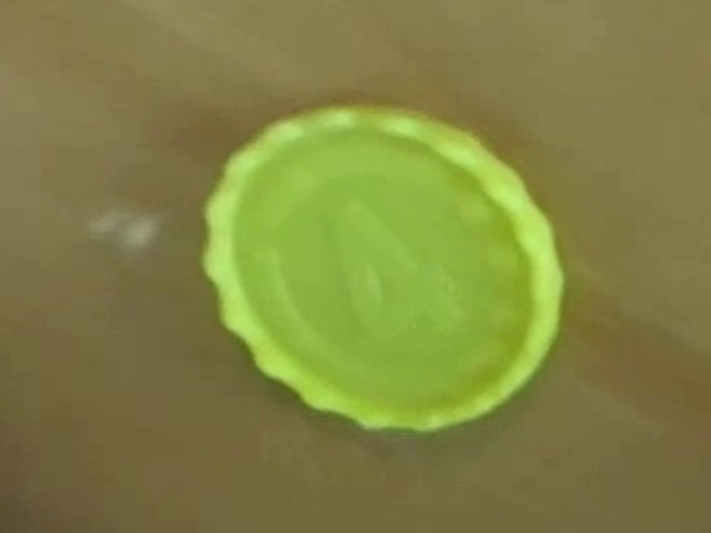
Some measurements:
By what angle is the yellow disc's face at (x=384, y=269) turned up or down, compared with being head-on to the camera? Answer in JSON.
{"direction": "down", "degrees": 12}

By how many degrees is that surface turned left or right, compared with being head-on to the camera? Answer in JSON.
{"direction": "left", "degrees": 20}

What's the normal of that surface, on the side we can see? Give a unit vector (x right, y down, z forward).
x=-0.36, y=0.19, z=-0.91

